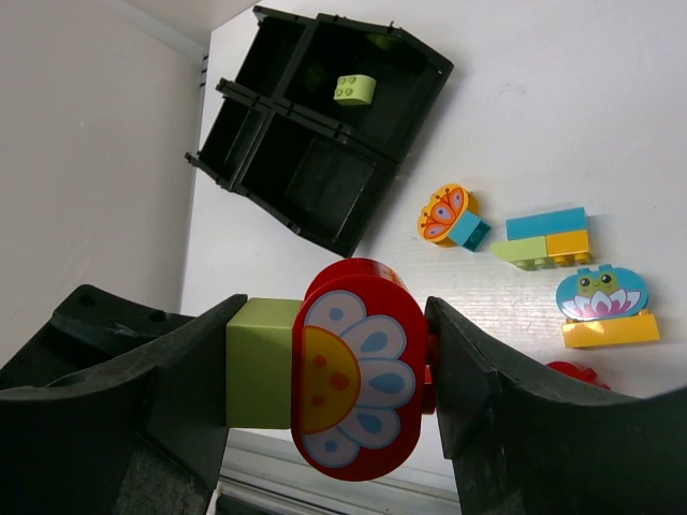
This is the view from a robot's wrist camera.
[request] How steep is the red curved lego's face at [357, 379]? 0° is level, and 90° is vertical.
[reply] 38°.
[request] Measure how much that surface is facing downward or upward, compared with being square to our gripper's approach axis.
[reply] Up by 45°.
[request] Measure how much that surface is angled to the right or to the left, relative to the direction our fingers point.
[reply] Right by 1°.
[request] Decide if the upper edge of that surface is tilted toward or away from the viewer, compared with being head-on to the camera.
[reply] Toward.
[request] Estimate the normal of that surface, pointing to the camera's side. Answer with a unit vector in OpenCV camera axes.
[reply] [-0.02, 0.08, -1.00]
